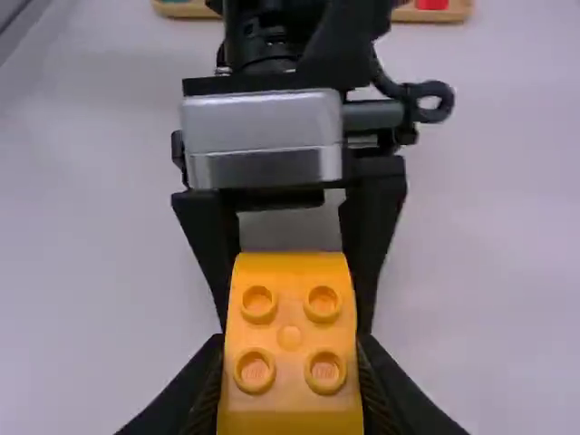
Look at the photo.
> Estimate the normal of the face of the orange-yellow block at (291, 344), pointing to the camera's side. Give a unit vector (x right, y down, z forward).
(0.01, -0.57, -0.82)
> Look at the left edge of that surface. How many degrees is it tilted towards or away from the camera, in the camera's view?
1° towards the camera
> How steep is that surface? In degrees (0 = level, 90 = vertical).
3°
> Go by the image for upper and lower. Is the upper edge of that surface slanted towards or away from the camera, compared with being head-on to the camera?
Away from the camera
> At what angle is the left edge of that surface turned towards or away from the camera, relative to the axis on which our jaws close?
2° towards the camera
